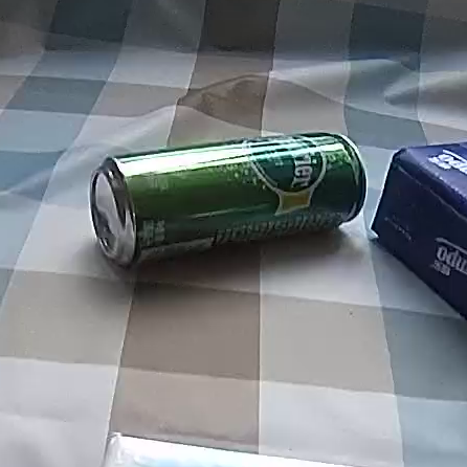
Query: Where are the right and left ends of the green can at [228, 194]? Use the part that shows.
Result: [365, 174] and [92, 219]
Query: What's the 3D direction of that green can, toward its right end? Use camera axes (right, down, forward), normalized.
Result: [0.88, -0.17, 0.44]
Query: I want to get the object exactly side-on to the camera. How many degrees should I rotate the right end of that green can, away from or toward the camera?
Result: turn it toward the camera by 27°
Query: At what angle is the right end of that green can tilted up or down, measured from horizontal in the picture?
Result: up by 9°
